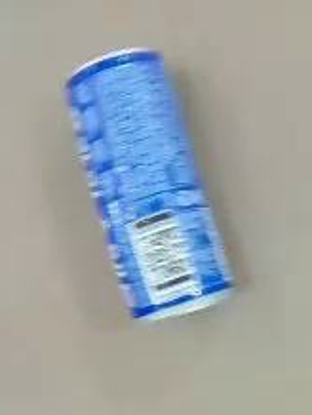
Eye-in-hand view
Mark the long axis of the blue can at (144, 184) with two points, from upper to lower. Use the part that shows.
(111, 54) and (182, 315)
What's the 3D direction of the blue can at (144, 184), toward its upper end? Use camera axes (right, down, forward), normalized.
[-0.28, -0.95, 0.16]
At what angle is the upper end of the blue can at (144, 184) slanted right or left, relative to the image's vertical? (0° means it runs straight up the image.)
15 deg left.
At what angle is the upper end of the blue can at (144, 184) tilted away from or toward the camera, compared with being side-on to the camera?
12 deg away from the camera.
